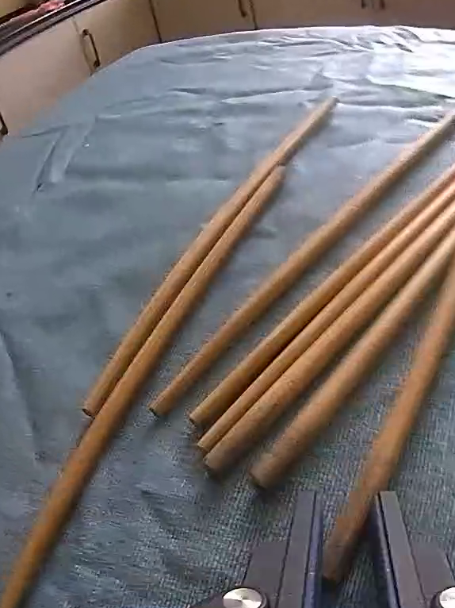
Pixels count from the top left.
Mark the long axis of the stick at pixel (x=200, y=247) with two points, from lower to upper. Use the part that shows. (x=85, y=412) and (x=333, y=96)
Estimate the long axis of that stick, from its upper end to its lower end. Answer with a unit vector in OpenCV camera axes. [-0.45, 0.70, -0.55]
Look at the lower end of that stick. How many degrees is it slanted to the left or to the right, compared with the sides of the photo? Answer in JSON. {"direction": "left", "degrees": 38}
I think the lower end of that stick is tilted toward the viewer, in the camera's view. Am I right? Yes
